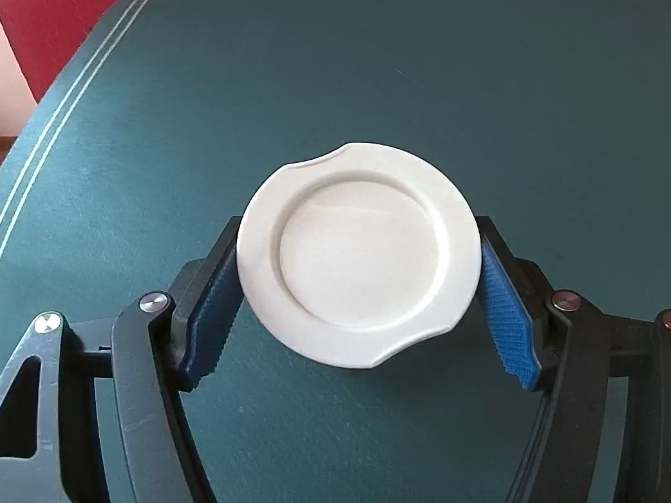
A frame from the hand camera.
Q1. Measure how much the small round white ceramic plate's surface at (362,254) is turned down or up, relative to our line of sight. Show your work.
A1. Normal (right, down, forward): (-0.08, -0.31, -0.95)
Result: 17 degrees up

